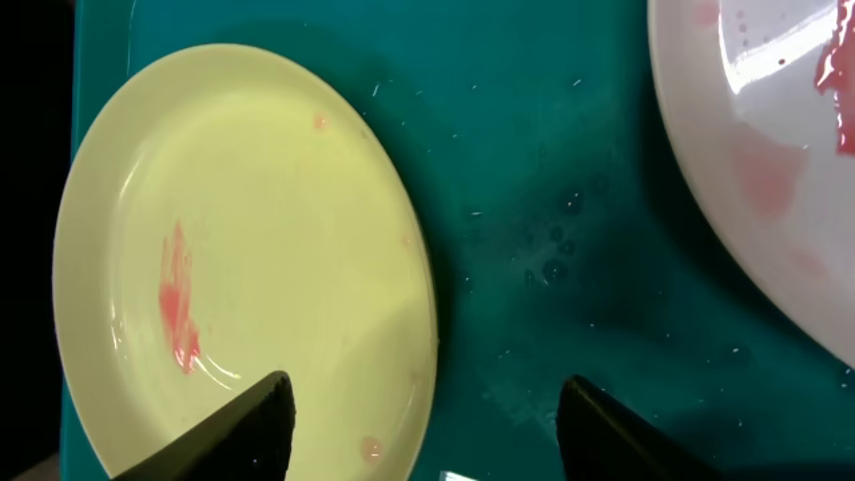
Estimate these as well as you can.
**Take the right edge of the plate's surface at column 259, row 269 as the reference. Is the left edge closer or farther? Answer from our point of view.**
Farther

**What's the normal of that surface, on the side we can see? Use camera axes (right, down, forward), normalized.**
x=-0.39, y=0.04, z=-0.92

